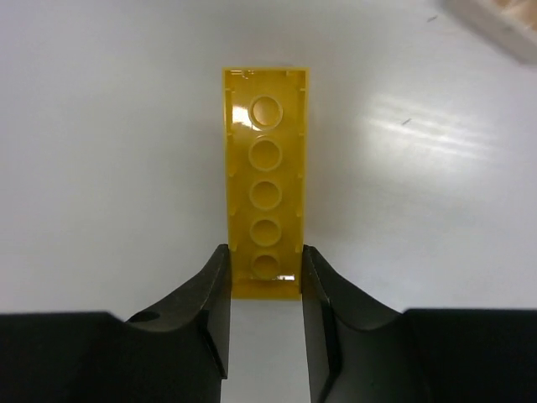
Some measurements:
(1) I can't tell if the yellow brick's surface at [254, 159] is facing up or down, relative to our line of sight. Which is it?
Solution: Down
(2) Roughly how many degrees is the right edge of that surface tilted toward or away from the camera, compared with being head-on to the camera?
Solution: Toward by 4 degrees
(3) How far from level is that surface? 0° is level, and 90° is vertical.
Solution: 8 degrees
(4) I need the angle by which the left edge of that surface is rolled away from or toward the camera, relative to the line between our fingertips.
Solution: Away by 1 degree
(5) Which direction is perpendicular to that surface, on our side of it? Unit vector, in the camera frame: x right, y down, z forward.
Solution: (-0.03, 0.27, -0.96)
